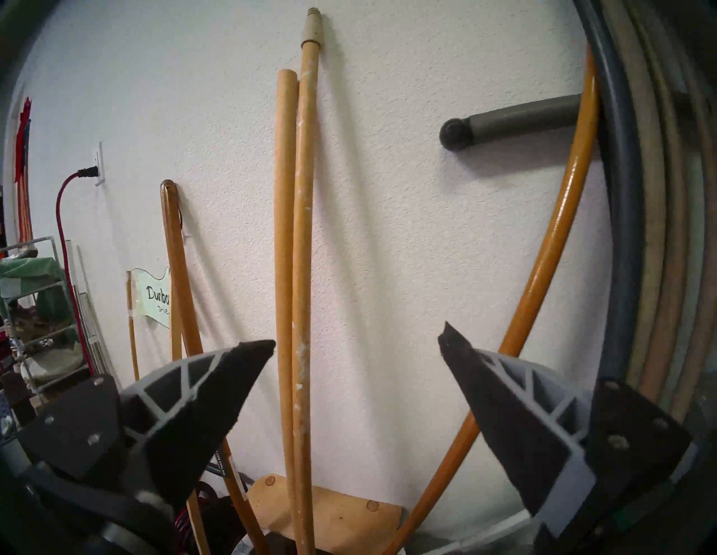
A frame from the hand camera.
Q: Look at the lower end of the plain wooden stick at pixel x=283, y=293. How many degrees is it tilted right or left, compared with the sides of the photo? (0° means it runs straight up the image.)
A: 1 degree right
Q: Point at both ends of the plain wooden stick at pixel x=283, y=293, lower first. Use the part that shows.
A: x=294, y=526 and x=288, y=69
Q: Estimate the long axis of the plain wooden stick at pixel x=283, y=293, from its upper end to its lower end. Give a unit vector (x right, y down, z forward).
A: [0.00, 1.00, 0.02]
